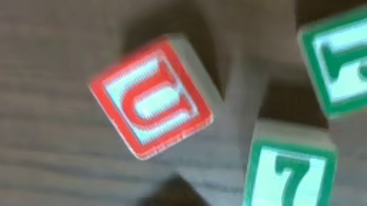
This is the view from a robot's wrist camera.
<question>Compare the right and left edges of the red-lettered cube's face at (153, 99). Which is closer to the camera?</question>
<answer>the right edge</answer>
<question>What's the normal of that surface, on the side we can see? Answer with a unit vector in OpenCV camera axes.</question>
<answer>x=-0.19, y=0.15, z=-0.97</answer>
